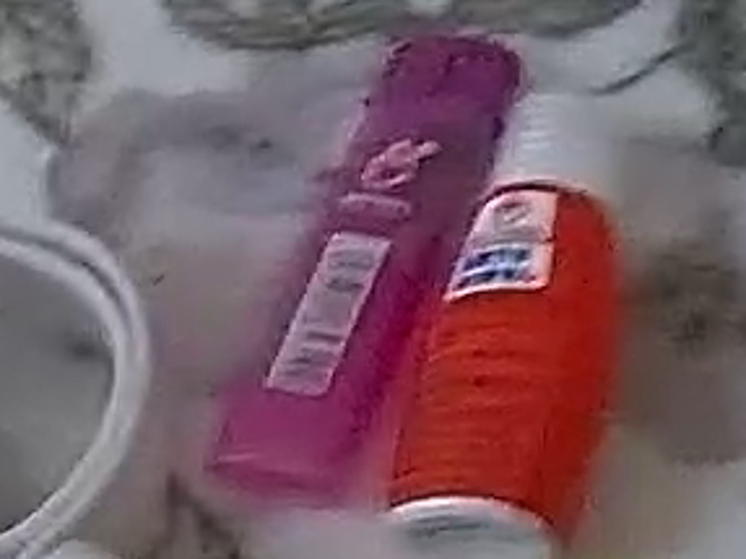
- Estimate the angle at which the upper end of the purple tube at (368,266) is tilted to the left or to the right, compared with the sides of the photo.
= 22 degrees right
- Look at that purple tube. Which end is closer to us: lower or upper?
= lower
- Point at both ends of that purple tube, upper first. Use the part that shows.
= (466,29) and (276,506)
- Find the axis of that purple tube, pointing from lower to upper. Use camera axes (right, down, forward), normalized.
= (0.30, -0.81, 0.51)
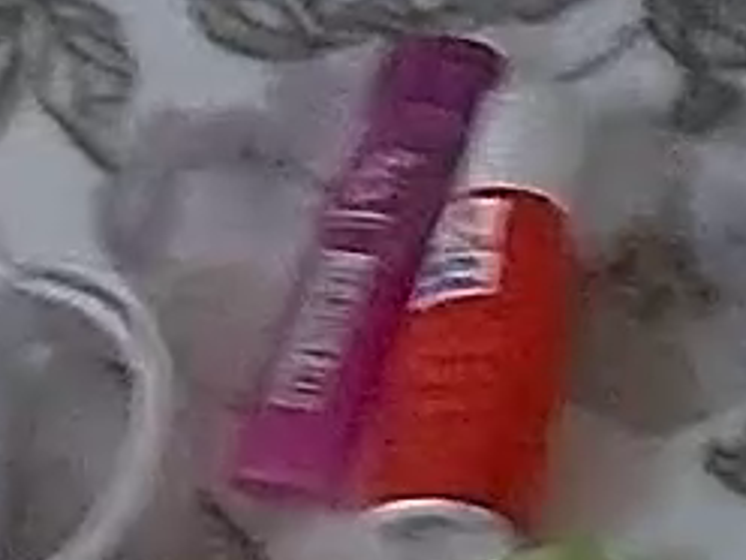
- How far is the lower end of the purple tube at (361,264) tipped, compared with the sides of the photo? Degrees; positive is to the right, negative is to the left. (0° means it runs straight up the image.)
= -20
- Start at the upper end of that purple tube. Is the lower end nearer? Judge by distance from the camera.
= yes
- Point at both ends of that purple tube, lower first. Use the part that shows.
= (280,502) and (451,30)
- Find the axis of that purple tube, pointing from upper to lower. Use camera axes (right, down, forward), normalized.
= (-0.30, 0.86, -0.42)
